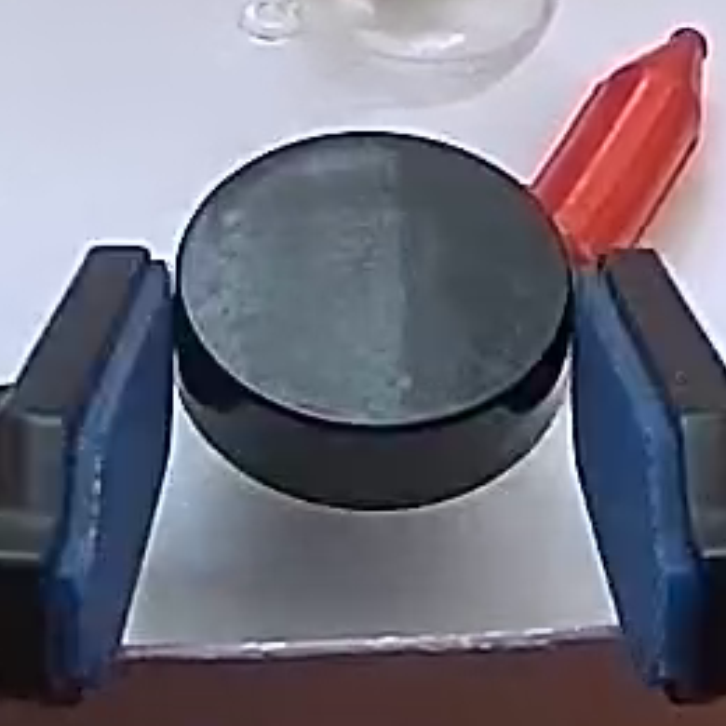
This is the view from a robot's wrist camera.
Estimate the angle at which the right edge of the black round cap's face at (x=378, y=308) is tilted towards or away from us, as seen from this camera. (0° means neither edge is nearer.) 0°
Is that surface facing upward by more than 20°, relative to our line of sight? Yep
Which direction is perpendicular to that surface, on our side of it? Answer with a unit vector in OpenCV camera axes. (0.00, -0.60, -0.80)
